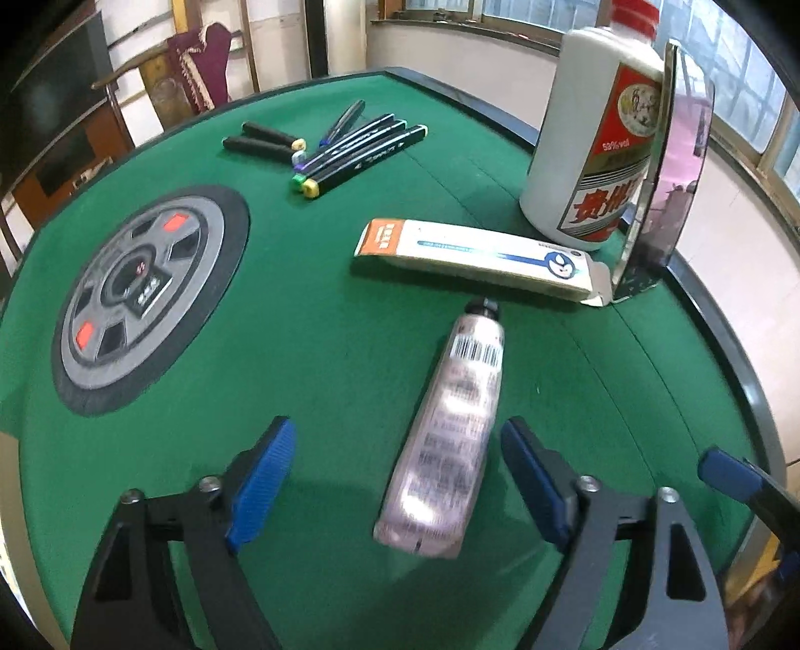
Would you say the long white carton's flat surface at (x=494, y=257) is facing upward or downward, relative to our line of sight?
up

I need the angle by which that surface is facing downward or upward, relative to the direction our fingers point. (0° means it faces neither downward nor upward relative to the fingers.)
43° up

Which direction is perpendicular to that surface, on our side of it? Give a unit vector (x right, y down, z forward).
[0.00, -0.50, -0.87]

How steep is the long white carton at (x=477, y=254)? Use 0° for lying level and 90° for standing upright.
1°

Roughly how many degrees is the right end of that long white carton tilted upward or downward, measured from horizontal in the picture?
10° down

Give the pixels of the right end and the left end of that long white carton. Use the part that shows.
(x=596, y=281) and (x=356, y=237)

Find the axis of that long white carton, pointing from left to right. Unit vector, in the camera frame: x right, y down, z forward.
[0.98, 0.16, -0.10]

